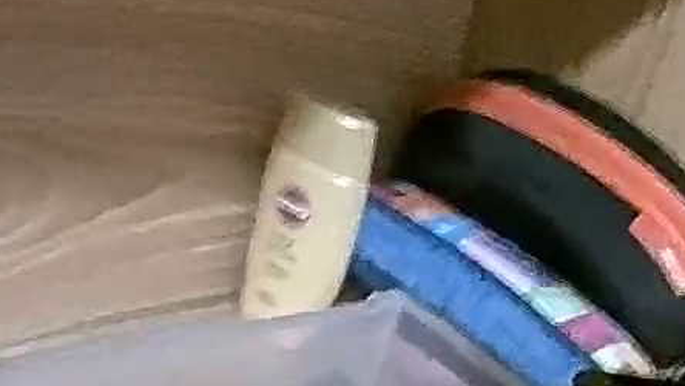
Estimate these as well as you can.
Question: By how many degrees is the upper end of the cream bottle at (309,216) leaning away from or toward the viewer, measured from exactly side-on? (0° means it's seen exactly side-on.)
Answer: toward the viewer by 18 degrees

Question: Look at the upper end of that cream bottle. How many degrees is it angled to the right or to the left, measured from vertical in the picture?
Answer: to the right by 13 degrees

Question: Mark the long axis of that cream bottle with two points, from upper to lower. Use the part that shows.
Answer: (332,104) and (281,328)

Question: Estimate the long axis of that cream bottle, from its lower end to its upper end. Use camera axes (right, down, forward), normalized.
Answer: (0.26, -0.93, -0.27)

